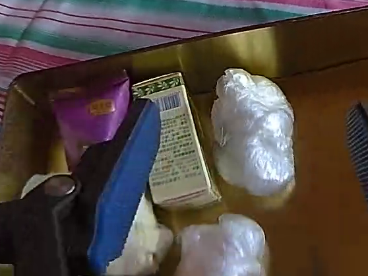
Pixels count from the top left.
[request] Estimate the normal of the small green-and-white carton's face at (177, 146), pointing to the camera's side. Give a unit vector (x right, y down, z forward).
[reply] (-0.23, -0.33, -0.91)
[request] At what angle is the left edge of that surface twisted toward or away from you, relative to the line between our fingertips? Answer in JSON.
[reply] {"direction": "away", "degrees": 6}
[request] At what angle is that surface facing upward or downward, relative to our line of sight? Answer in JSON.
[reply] {"direction": "up", "degrees": 19}
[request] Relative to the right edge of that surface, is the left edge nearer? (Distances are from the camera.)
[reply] no
